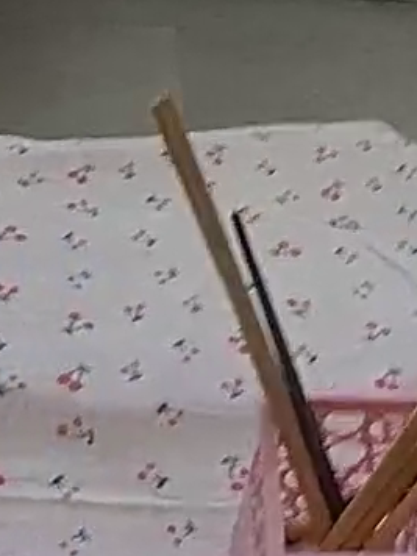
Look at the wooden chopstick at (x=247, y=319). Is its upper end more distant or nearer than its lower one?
nearer

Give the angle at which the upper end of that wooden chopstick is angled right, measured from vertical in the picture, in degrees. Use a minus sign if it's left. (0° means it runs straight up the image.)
-22

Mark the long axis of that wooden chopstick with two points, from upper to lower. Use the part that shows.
(x=161, y=98) and (x=335, y=536)

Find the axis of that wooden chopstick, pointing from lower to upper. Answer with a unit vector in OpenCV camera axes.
(-0.35, -0.89, -0.29)

